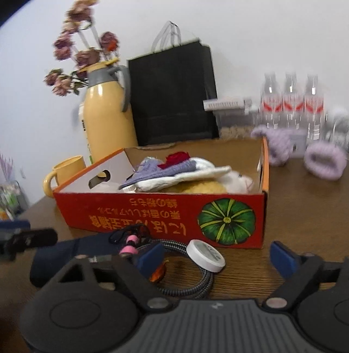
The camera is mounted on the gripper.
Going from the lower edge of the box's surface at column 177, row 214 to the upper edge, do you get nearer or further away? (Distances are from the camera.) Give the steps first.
Normal (right, down, forward): x=-0.37, y=0.43, z=-0.82
Result: Nearer
